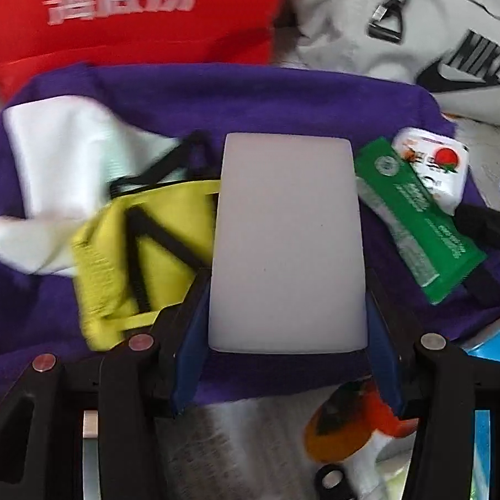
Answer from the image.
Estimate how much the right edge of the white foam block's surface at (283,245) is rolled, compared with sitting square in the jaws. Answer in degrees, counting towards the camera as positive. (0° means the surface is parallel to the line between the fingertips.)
-8
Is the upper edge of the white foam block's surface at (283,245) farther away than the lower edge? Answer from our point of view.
Yes
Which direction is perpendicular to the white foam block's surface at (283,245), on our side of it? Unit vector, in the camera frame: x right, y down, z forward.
[0.06, -0.22, -0.97]
